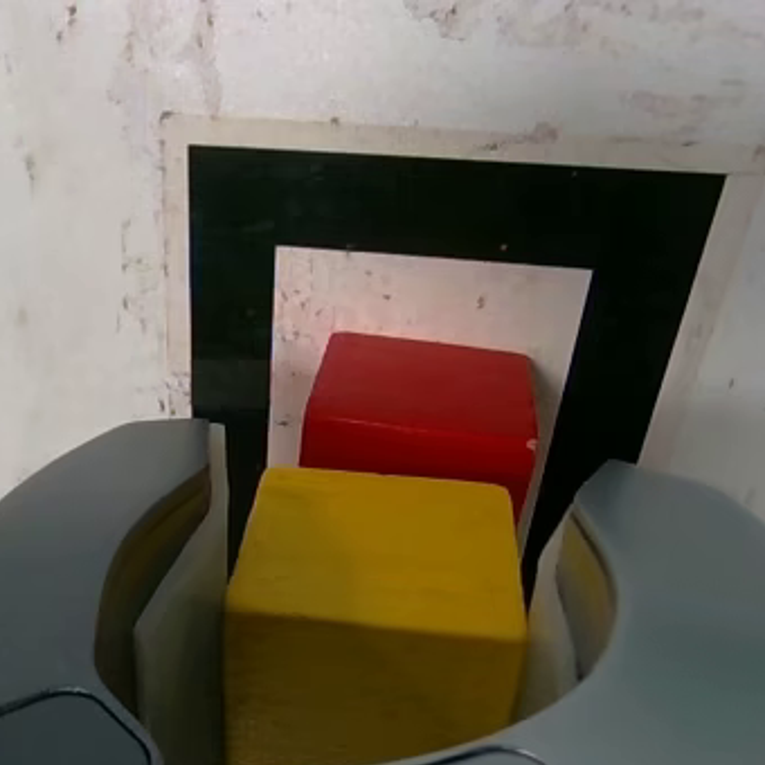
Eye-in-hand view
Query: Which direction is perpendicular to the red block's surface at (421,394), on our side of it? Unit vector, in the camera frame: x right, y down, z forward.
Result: (0.10, -0.90, -0.41)
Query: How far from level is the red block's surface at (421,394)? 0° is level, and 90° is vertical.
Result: 89 degrees
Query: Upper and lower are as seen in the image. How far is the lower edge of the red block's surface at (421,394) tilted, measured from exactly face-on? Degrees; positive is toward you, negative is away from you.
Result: 65
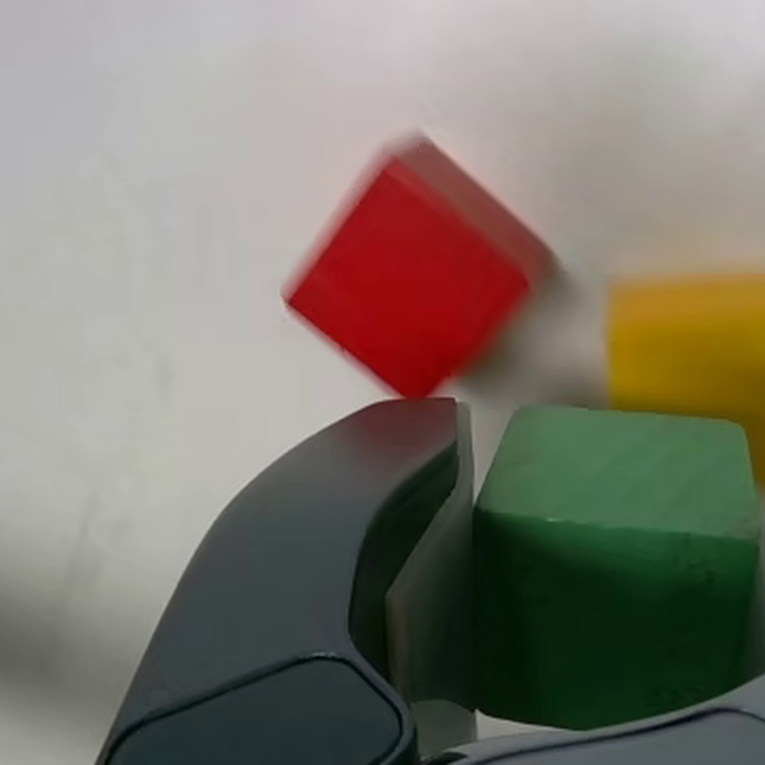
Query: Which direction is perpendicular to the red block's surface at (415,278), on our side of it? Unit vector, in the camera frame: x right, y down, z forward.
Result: (-0.25, 0.35, -0.90)
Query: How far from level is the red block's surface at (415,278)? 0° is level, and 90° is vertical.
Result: 1 degree
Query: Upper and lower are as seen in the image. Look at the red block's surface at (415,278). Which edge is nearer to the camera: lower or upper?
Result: the upper edge
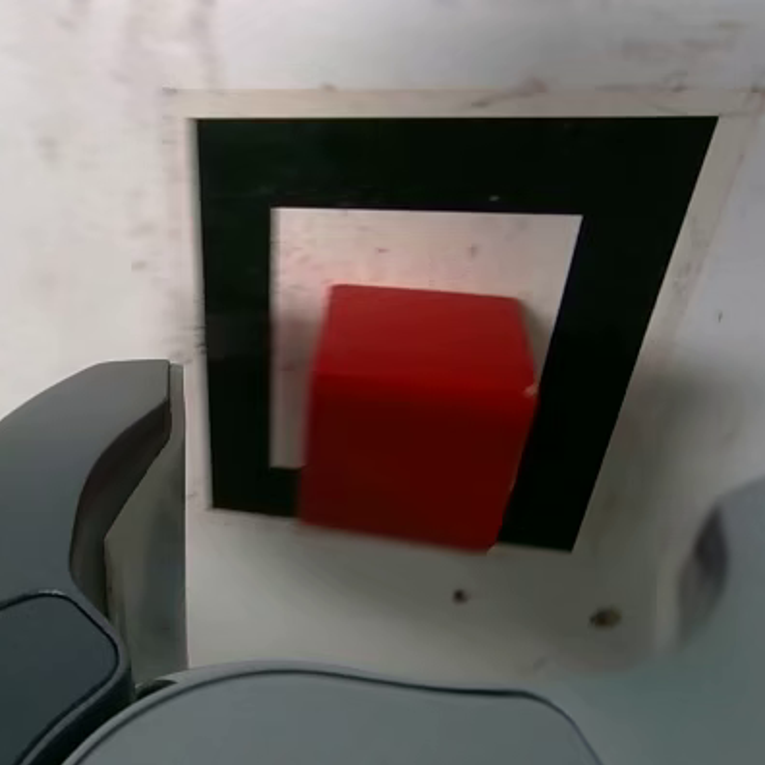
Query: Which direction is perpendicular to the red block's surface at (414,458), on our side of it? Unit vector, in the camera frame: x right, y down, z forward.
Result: (-0.04, 0.43, -0.90)
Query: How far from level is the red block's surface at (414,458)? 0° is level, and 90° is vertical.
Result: 4 degrees
